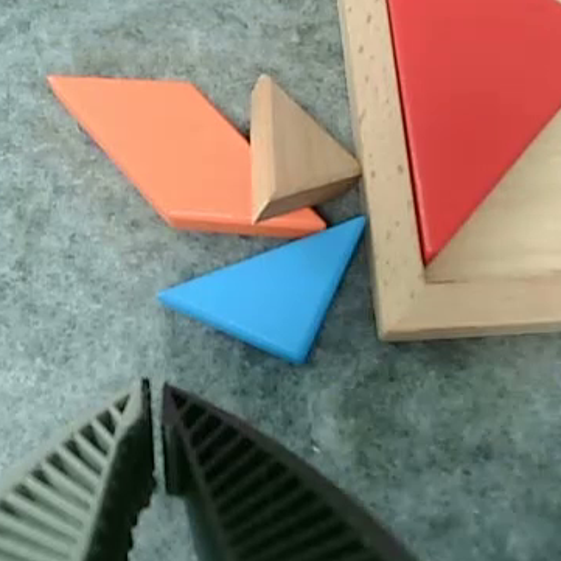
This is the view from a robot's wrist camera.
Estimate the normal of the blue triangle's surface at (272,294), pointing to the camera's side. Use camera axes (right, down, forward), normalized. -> (0.01, -0.29, -0.96)
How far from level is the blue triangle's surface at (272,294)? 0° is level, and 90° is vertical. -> 2°
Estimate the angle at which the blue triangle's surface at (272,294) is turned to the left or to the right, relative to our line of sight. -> 0°
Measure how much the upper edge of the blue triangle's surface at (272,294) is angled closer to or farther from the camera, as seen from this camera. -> 16° farther
